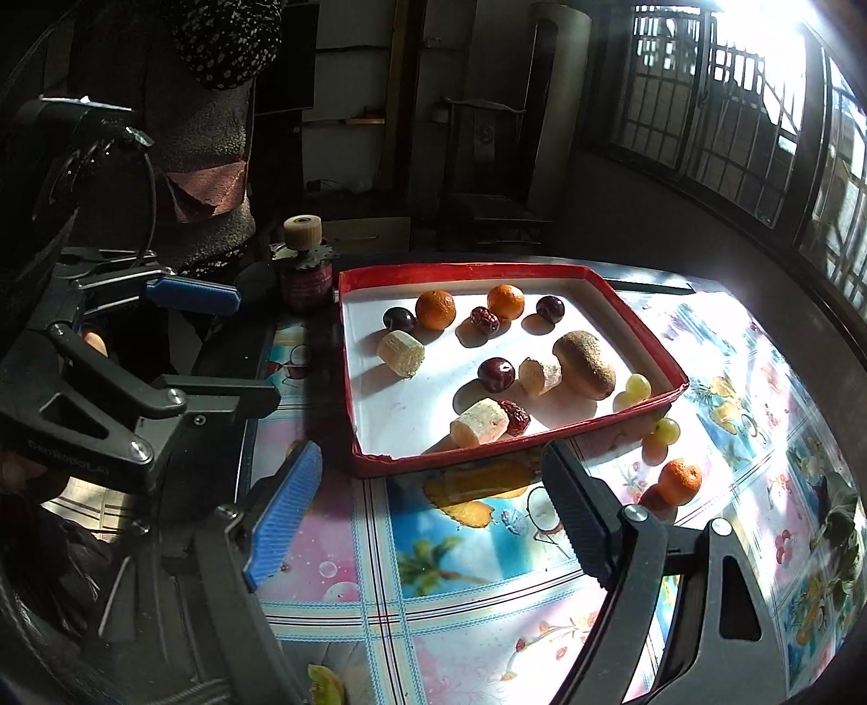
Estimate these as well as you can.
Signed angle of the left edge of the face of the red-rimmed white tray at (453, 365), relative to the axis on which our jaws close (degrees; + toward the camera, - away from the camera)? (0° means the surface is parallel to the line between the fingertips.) 5
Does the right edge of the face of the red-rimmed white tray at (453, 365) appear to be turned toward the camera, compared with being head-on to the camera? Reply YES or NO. NO
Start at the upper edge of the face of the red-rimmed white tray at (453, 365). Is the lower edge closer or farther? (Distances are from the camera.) closer
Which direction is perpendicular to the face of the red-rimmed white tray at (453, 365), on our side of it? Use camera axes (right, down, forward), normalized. (0.10, -0.72, -0.69)
